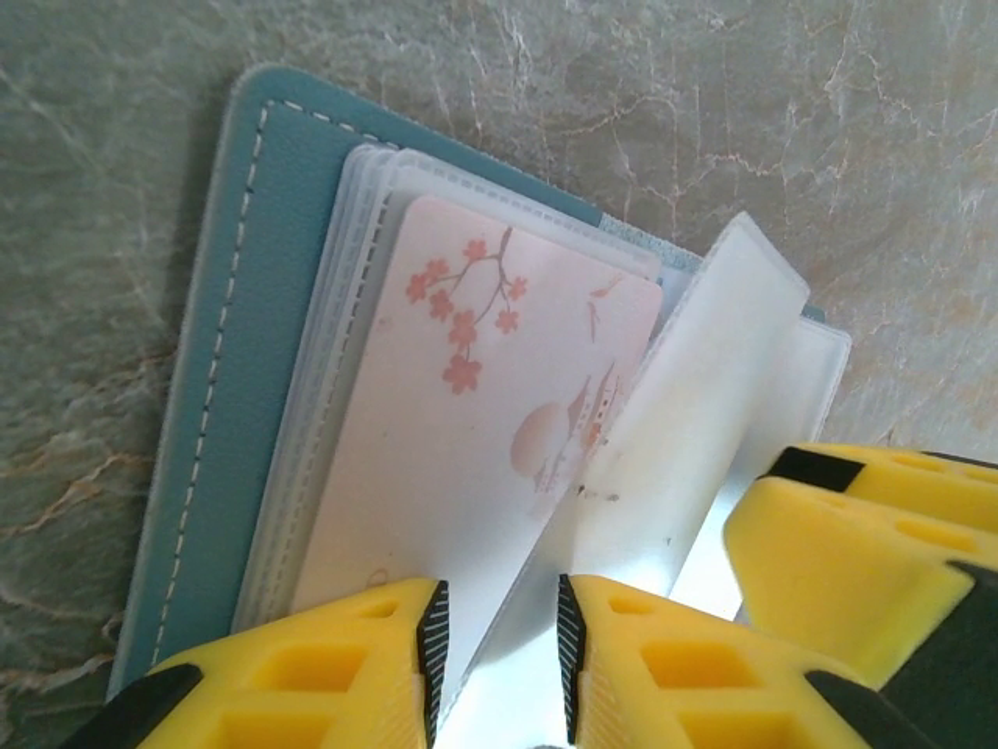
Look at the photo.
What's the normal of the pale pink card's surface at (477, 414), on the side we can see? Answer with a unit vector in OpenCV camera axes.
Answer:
[0.65, 0.28, -0.71]
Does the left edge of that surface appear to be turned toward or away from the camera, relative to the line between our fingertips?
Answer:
Toward.
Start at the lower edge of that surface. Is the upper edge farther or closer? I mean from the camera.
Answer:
Closer.
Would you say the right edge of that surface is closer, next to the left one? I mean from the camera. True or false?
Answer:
False.
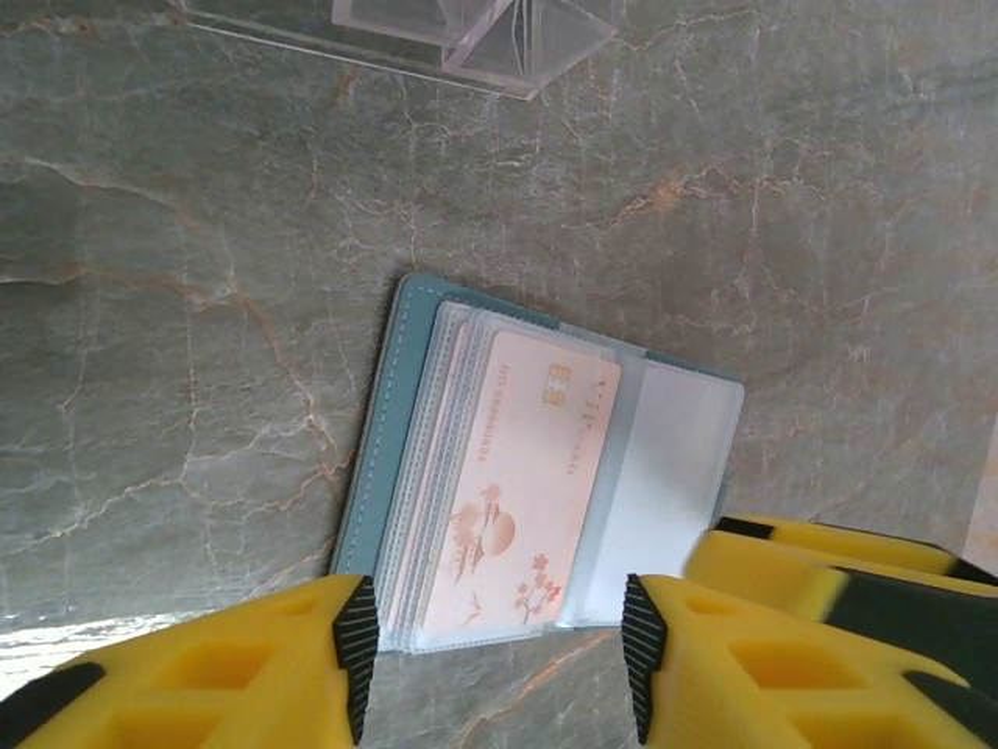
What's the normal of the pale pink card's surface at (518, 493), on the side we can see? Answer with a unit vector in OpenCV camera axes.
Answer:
[0.62, 0.16, -0.77]
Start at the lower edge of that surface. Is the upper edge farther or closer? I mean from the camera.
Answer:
Closer.
